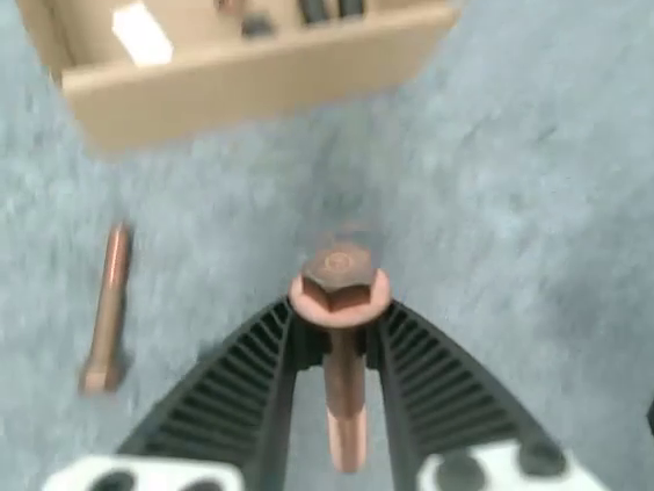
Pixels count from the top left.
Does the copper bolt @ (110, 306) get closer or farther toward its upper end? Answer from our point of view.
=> Farther.
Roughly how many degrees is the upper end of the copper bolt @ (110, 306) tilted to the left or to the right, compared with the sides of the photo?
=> To the right by 8 degrees.
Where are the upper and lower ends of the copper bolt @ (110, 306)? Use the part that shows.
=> (121, 224) and (99, 392)
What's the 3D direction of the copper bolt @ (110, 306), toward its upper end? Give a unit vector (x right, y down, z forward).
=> (-0.03, -0.94, 0.33)
